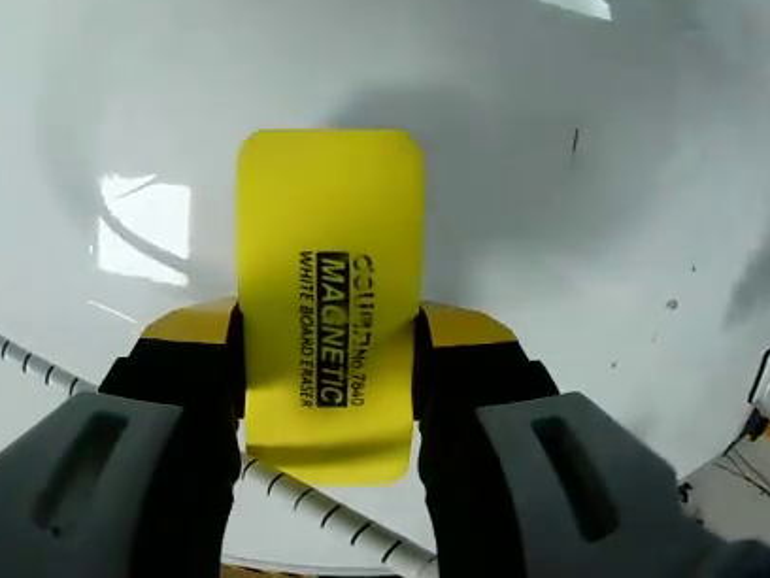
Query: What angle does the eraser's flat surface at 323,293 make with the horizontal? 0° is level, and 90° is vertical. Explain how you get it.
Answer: Normal (right, down, forward): (0.17, 0.18, -0.97)
Up: (0.14, 0.35, -0.93)
Result: 10°.
